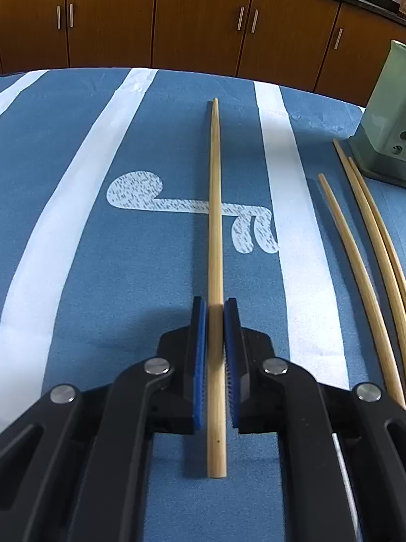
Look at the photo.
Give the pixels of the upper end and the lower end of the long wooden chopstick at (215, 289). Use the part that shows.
(214, 98) and (215, 477)
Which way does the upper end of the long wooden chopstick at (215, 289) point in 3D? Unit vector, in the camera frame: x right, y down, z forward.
(0.02, -0.85, 0.53)
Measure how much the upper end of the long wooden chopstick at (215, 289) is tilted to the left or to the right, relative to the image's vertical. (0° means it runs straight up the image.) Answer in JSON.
{"direction": "none", "degrees": 0}
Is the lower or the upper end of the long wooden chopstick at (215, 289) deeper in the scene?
Upper
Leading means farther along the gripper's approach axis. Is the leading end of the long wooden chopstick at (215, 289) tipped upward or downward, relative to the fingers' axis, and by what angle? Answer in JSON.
{"direction": "up", "degrees": 36}
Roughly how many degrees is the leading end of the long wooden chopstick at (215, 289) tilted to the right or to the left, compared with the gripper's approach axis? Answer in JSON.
{"direction": "none", "degrees": 0}
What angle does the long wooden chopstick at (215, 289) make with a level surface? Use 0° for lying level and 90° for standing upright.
0°
